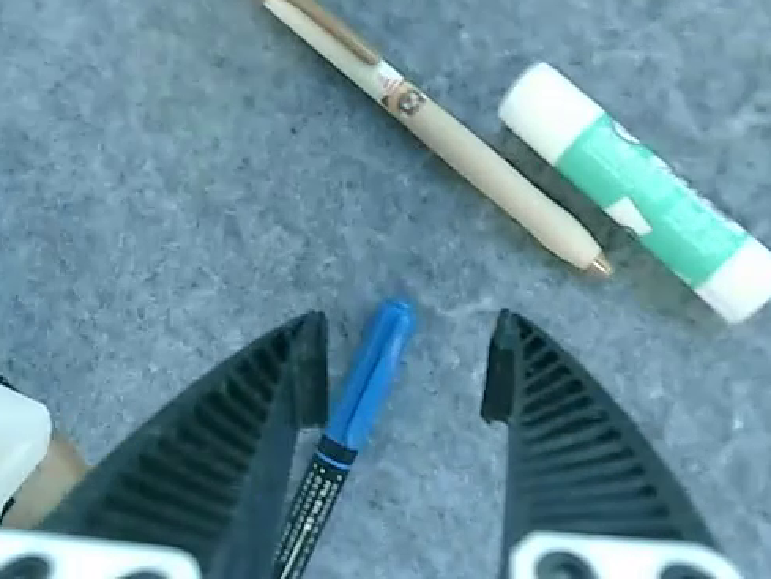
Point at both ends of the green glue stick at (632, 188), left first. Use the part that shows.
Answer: (515, 83) and (763, 304)
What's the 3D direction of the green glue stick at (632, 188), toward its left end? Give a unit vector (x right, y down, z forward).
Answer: (-0.67, -0.72, 0.19)
